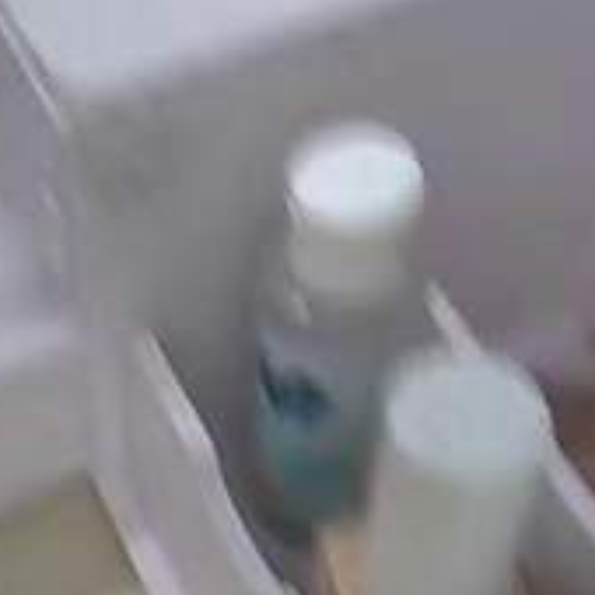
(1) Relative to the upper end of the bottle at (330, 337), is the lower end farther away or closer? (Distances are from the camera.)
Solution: farther away
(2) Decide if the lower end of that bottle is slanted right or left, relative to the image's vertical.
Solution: left
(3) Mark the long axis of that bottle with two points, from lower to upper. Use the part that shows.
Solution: (291, 544) and (370, 125)
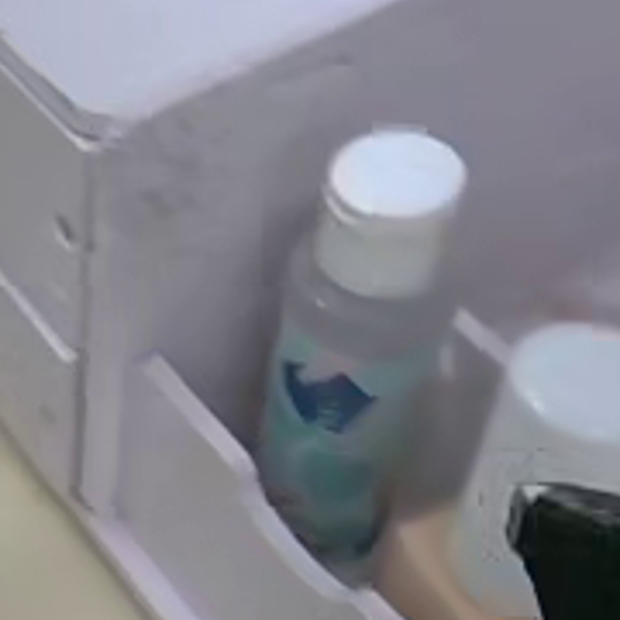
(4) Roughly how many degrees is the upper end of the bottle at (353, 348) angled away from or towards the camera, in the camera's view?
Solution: towards by 39 degrees
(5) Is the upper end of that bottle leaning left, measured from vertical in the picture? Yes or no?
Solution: no
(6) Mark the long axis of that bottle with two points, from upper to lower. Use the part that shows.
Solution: (400, 129) and (307, 560)
